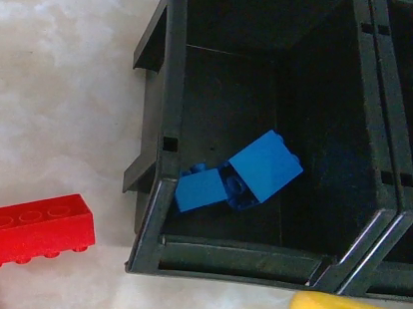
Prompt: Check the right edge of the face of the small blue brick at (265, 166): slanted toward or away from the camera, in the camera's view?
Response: away

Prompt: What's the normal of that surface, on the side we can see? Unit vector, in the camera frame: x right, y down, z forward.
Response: x=0.39, y=-0.33, z=-0.86

